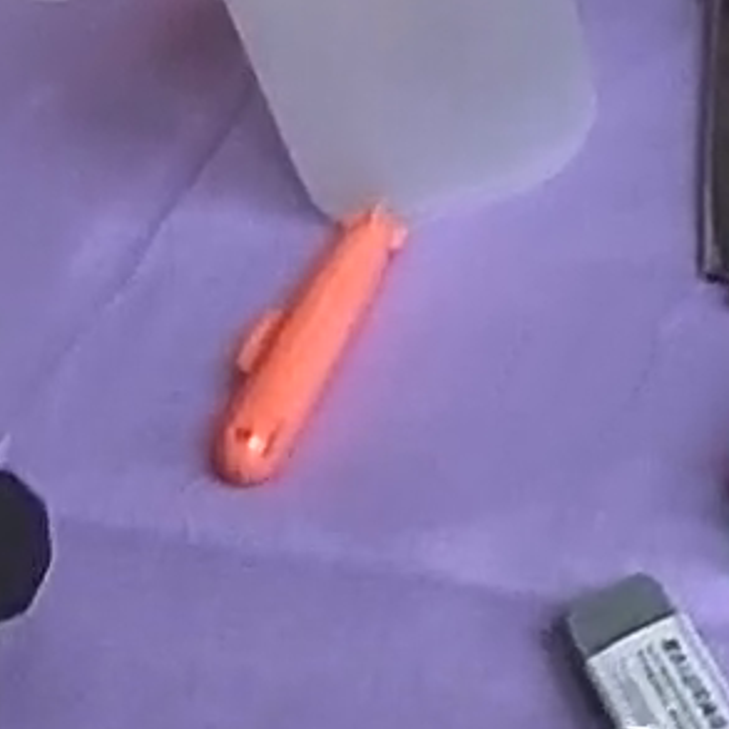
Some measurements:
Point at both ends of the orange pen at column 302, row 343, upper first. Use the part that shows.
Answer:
column 383, row 211 and column 224, row 478
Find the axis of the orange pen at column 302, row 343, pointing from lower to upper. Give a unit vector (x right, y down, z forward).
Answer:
[0.40, -0.71, 0.58]
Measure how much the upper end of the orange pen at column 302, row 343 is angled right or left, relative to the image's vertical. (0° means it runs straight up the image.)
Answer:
right by 31°
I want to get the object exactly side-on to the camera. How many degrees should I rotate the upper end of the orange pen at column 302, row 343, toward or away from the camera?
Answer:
turn it toward the camera by 35°
